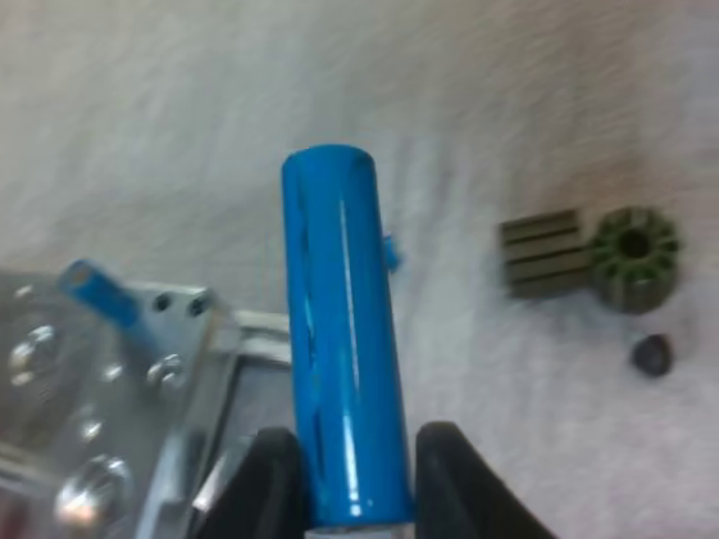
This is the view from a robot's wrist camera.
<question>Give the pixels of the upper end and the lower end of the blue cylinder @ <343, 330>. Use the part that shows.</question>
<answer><328, 145> and <359, 526></answer>
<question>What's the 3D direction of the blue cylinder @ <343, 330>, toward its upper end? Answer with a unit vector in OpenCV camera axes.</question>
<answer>(-0.09, -0.97, 0.22)</answer>
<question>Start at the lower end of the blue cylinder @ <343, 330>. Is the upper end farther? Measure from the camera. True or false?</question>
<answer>true</answer>
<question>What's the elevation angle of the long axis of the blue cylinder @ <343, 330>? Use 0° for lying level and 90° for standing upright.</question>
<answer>13 degrees</answer>
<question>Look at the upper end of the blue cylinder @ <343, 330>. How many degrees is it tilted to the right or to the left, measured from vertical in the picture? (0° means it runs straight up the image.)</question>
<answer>5 degrees to the left</answer>
